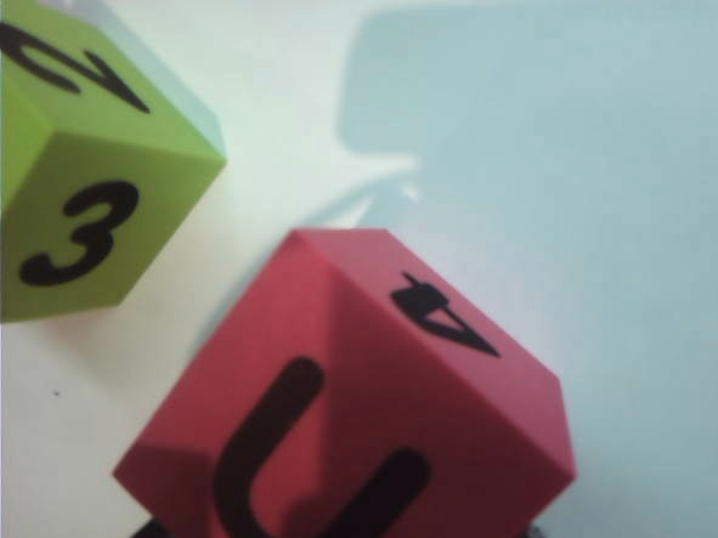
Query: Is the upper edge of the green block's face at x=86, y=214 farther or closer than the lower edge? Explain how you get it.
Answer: Normal (right, down, forward): x=0.69, y=0.68, z=-0.24
Result: Closer
